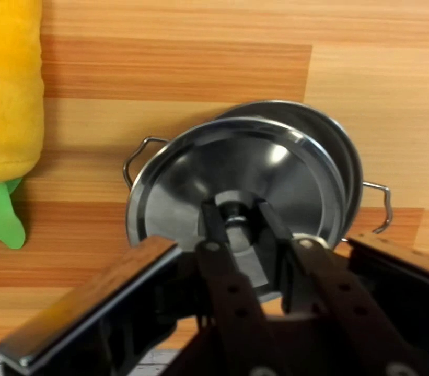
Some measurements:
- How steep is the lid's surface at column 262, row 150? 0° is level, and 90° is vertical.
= 2 degrees
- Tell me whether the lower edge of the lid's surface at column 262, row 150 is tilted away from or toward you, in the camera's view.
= away from me
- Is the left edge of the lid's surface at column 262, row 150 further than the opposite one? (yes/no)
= no
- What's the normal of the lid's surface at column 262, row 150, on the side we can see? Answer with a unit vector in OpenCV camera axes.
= (0.11, 0.35, -0.93)
